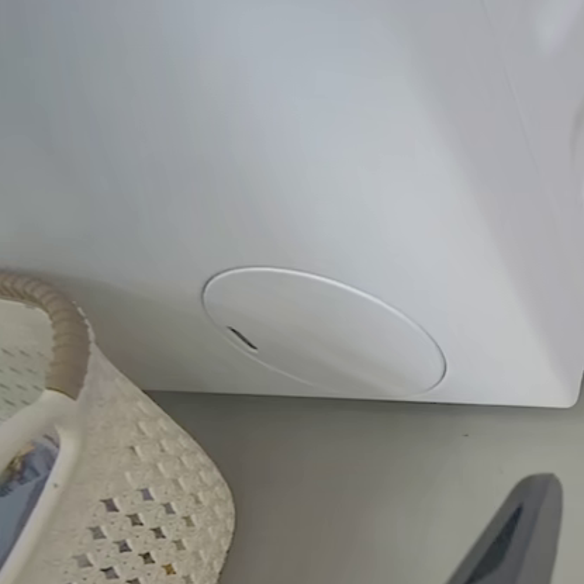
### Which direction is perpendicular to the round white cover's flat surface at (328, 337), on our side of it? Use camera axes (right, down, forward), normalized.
[-0.36, 0.80, -0.48]

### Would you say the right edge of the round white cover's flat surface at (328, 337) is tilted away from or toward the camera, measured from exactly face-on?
Toward the camera.

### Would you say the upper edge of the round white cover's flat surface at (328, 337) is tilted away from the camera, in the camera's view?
No.

